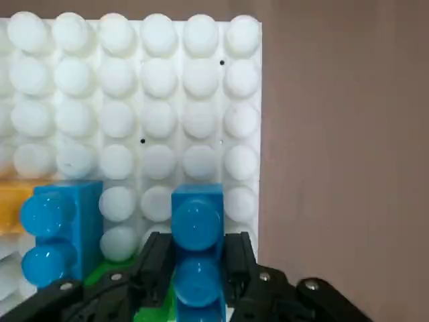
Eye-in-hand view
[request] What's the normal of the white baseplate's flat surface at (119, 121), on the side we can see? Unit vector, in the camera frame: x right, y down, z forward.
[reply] x=0.01, y=0.05, z=-1.00
